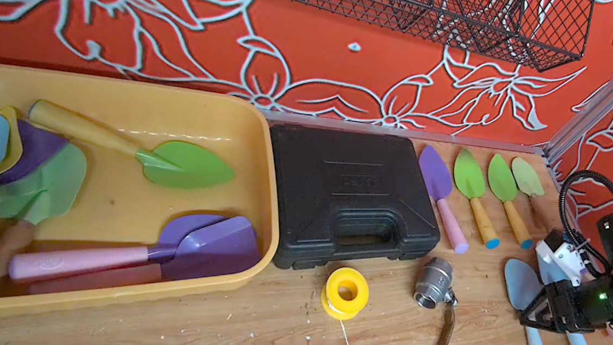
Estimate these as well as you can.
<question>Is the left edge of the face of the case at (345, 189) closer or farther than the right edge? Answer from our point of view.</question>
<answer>closer</answer>
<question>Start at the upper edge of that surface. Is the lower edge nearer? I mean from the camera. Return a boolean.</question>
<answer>true</answer>
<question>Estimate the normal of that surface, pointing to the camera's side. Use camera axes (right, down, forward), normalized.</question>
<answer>x=0.21, y=-0.59, z=-0.78</answer>
